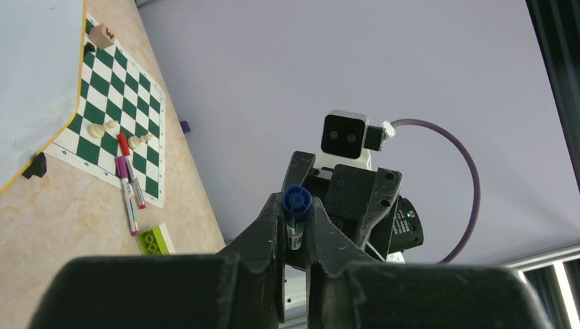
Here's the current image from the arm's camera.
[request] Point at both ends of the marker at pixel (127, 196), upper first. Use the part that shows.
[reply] (119, 156) and (135, 235)
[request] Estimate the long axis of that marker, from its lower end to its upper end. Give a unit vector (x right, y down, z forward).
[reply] [-0.28, -0.95, 0.17]
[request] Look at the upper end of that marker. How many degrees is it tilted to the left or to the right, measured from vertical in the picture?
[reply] 11 degrees left
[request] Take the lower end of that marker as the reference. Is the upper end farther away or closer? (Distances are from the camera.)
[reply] farther away
